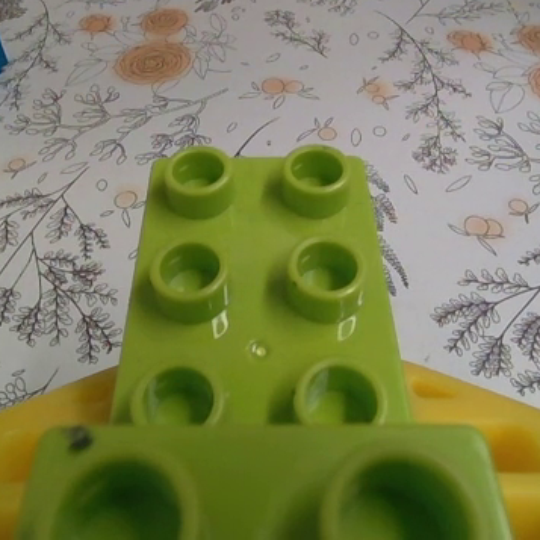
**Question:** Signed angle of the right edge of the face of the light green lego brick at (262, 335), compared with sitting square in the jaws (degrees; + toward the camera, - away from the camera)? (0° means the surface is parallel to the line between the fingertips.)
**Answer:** 0

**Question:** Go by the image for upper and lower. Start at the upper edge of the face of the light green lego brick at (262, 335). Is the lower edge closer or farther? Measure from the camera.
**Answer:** Closer.

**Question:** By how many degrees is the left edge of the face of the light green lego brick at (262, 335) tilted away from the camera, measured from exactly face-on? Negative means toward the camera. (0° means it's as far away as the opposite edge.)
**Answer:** 1

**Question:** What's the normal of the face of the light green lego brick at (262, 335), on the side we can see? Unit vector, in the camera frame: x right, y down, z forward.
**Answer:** x=0.00, y=-0.55, z=-0.84

